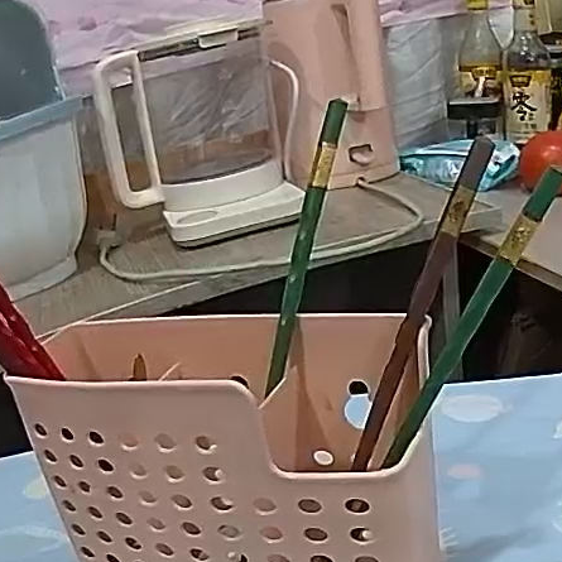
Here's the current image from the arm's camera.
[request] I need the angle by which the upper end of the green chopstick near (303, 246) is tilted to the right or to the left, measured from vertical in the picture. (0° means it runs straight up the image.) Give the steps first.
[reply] Ends: upper (340, 99); lower (272, 396)
Result: 13 deg to the right
